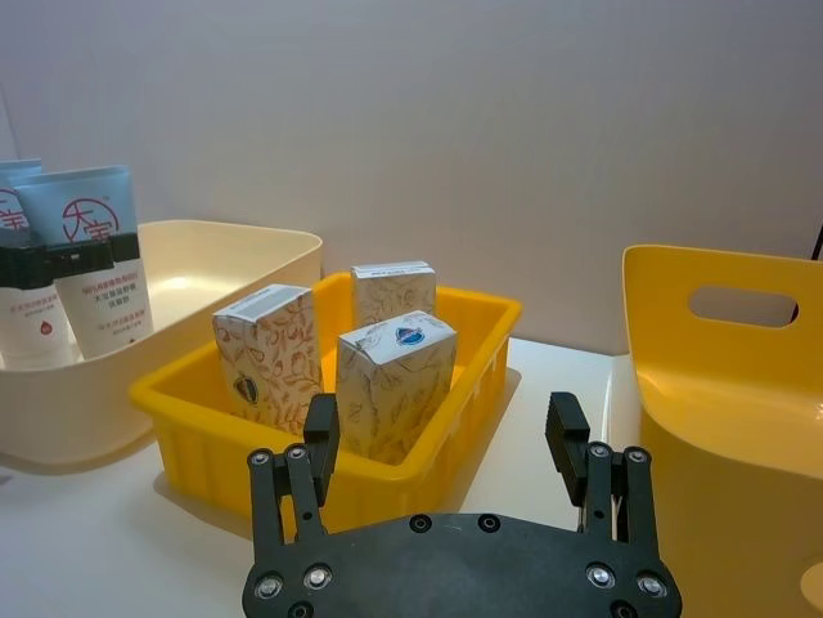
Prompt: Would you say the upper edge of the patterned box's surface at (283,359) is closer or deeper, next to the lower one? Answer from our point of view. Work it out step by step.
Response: Normal (right, down, forward): x=0.90, y=0.11, z=-0.41
Result: Closer

